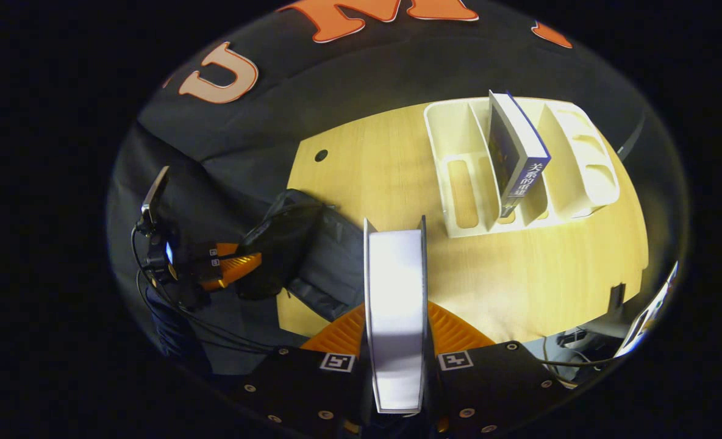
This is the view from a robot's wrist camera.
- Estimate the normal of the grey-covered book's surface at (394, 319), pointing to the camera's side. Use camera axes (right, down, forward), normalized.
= (-0.25, -0.29, -0.92)
